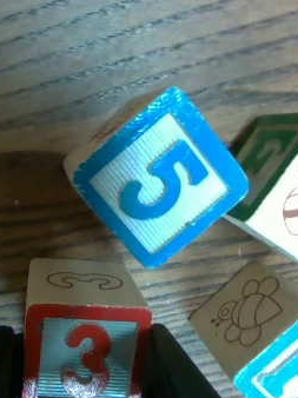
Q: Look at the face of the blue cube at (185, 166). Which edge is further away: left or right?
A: The right edge
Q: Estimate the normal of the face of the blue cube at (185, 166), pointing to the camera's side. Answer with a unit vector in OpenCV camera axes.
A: x=0.24, y=0.18, z=-0.95
